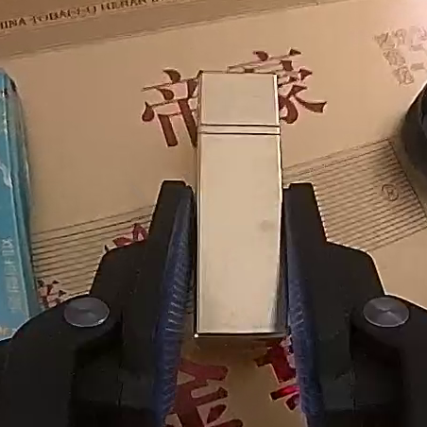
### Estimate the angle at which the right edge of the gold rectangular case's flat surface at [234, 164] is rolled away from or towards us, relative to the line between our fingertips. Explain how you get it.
Normal (right, down, forward): [0.03, -0.39, -0.92]
Line between the fingertips: [1.00, 0.01, -0.03]
Result: 3 degrees away from us

